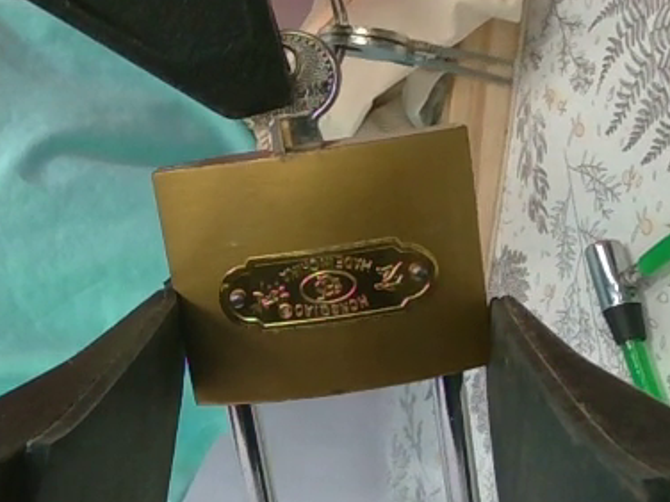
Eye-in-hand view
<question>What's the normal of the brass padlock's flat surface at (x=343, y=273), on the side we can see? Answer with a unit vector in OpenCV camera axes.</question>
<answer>x=0.01, y=0.23, z=-0.97</answer>
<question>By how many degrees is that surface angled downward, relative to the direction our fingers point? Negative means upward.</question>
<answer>-40</answer>
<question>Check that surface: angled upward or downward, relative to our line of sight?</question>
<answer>Downward</answer>
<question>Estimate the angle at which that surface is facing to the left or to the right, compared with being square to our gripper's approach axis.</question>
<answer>2 deg to the right</answer>
